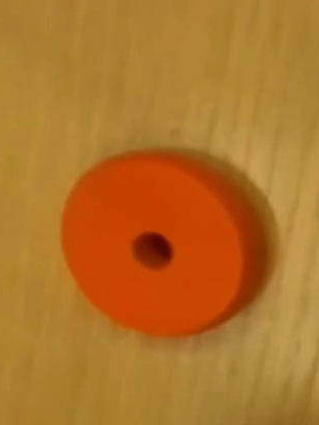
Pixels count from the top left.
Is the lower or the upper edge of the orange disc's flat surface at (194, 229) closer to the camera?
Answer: upper
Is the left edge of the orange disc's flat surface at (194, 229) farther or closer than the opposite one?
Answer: farther
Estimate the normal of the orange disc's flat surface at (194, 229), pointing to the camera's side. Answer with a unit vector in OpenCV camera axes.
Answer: [-0.46, 0.14, -0.88]
